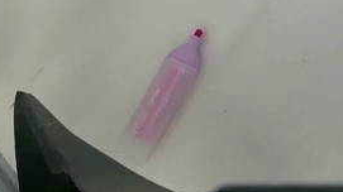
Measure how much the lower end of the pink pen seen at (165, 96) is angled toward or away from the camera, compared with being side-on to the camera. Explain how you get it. Ends: lower (129, 160); upper (201, 30)
Axis, upper to lower (right, down, forward): [-0.47, 0.88, 0.02]
Result: Away by 2°.
